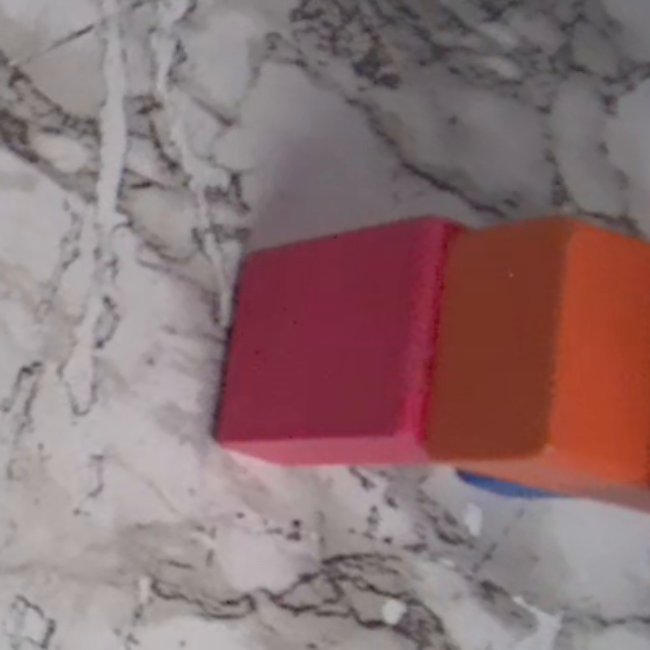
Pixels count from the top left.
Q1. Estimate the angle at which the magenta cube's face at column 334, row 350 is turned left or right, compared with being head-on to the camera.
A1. left by 37°

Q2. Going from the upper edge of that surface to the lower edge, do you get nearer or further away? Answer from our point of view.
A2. nearer

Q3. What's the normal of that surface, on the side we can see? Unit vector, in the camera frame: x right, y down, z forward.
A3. [-0.58, -0.28, -0.76]

